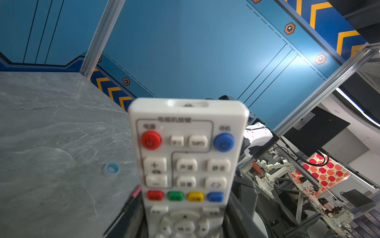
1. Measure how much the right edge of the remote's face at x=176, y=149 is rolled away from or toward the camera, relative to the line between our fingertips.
1 degree toward the camera
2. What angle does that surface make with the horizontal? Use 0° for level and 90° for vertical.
90 degrees
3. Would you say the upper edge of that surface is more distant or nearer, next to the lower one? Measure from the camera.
nearer
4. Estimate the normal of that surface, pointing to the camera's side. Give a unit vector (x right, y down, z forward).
(0.04, 0.41, -0.91)
